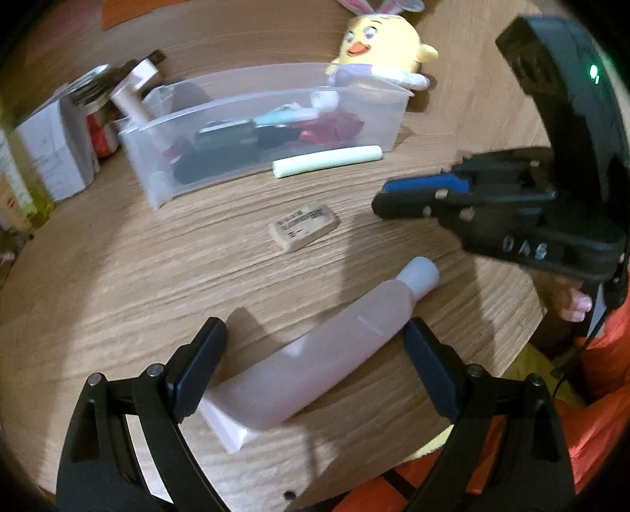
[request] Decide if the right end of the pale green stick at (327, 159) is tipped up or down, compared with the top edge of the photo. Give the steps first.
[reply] Ends: right (382, 152); left (272, 171)
Result: Up.
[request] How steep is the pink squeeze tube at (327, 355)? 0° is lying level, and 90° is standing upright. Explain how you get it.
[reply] Ends: right (434, 263); left (210, 429)
Axis, left to right (right, down, forward): x=0.80, y=-0.50, z=0.34
Up: x=0.05, y=-0.60, z=-0.80
Result: 4 degrees.
